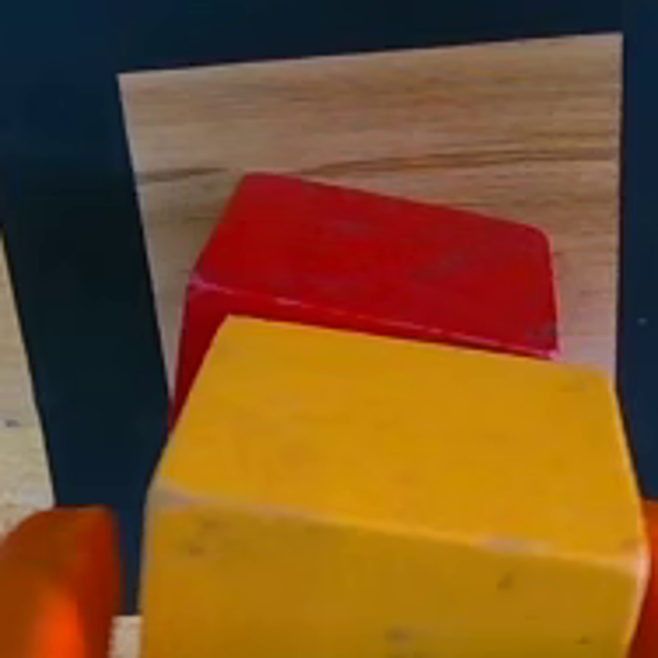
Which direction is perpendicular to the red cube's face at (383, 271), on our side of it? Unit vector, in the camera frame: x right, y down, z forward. (0.15, -0.91, -0.38)
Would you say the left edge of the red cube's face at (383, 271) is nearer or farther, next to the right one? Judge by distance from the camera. nearer
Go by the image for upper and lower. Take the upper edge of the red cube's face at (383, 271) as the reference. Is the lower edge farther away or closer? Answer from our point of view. closer
